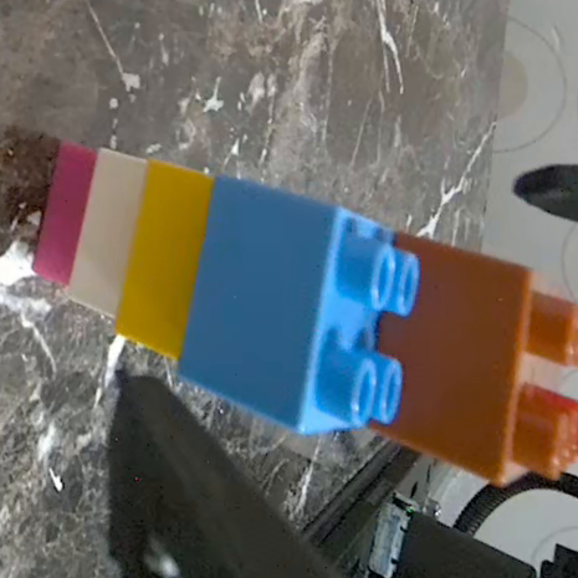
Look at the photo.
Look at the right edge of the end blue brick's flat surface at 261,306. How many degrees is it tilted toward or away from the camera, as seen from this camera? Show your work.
Normal (right, down, forward): [-0.41, -0.06, -0.91]
Result: 26 degrees toward
